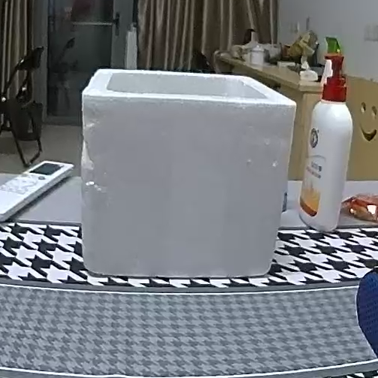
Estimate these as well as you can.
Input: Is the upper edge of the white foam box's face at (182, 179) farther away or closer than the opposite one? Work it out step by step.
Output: Normal (right, down, forward): (0.11, 0.36, -0.92)
Result: closer
